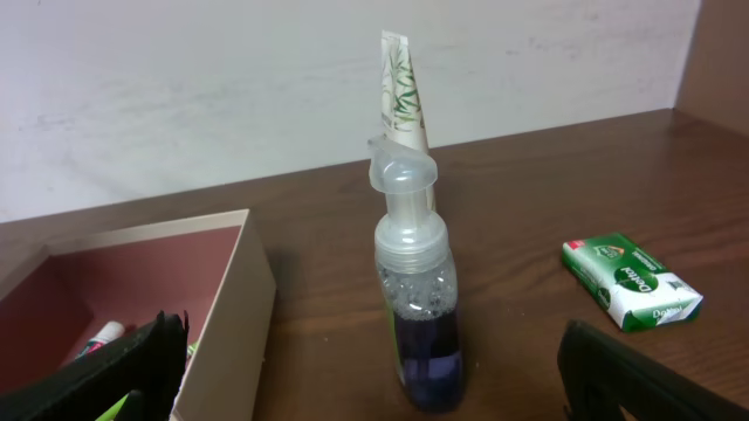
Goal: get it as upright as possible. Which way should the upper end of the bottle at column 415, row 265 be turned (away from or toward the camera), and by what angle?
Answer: turn it toward the camera by 13°
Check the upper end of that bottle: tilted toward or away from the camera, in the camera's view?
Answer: toward the camera
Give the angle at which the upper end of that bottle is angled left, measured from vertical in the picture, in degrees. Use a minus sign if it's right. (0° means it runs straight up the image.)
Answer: 7
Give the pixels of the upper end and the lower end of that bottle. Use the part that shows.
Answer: column 400, row 134 and column 433, row 412
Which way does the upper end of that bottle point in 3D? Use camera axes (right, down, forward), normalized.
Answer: x=-0.14, y=-0.94, z=-0.31
